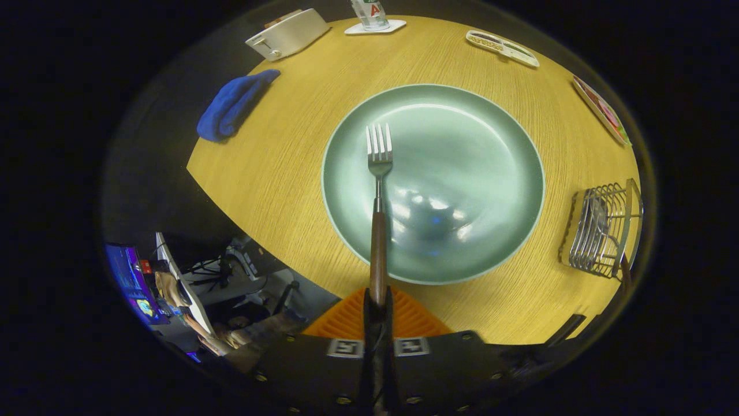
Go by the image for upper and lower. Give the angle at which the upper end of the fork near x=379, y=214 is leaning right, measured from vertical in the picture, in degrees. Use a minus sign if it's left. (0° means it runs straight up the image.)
1
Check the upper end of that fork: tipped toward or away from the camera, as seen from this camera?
Away
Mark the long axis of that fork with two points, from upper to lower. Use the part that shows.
x=379, y=123 and x=377, y=306
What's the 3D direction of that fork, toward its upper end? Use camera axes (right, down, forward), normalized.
(0.03, -0.93, 0.37)
